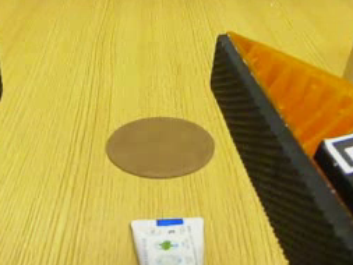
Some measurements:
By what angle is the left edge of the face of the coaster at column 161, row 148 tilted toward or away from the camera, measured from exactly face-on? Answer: toward the camera by 5°
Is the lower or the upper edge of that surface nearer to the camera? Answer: the lower edge
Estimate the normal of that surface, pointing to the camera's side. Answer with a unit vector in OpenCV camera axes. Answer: (0.09, -0.68, -0.73)
